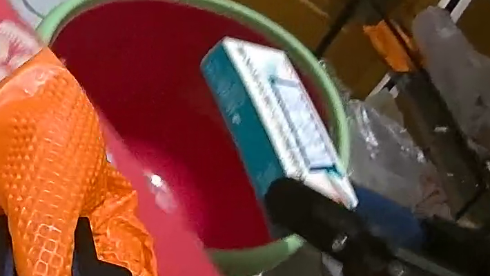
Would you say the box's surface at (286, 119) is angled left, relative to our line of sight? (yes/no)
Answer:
No
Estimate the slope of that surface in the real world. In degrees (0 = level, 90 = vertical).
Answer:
11°
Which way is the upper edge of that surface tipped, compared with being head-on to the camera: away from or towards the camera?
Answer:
Away from the camera
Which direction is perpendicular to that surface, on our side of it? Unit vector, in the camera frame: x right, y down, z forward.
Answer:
x=0.65, y=-0.50, z=-0.58
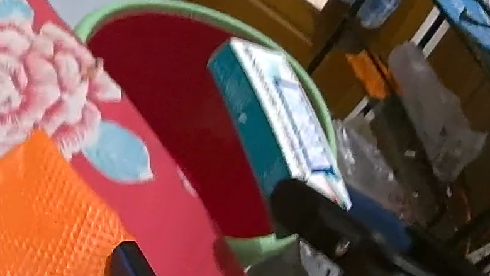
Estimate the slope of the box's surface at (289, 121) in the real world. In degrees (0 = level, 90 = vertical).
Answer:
10°
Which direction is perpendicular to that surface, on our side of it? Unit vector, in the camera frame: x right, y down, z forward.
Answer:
x=0.69, y=-0.47, z=-0.55
